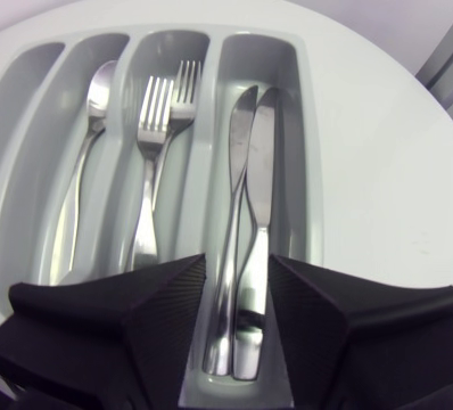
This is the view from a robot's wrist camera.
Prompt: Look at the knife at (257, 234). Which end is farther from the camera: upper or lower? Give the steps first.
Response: Ends: upper (264, 87); lower (246, 380)
Axis, lower to upper (right, down, forward): [0.10, -0.93, 0.34]
Result: Upper.

